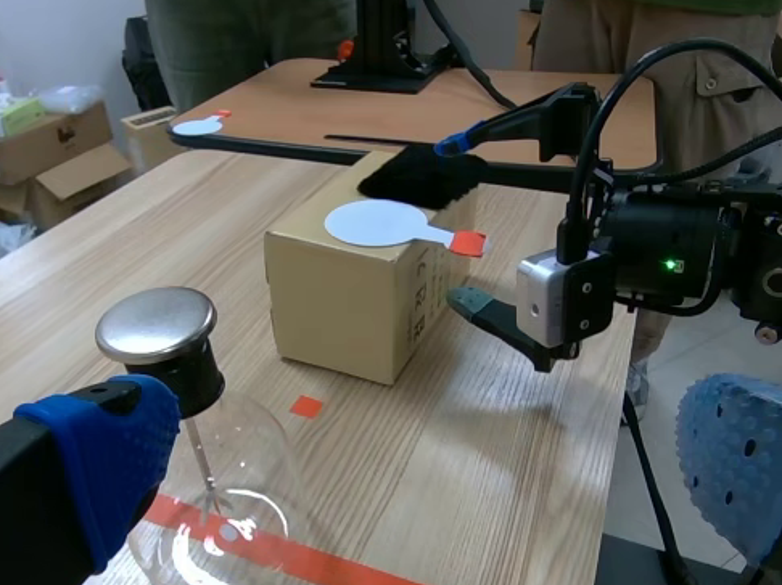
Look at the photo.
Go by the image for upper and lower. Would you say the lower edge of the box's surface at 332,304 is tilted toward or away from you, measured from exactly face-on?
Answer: away from me
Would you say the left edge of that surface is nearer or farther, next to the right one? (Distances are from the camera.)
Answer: farther
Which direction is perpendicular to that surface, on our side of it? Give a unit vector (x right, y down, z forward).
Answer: (-0.39, 0.46, -0.80)
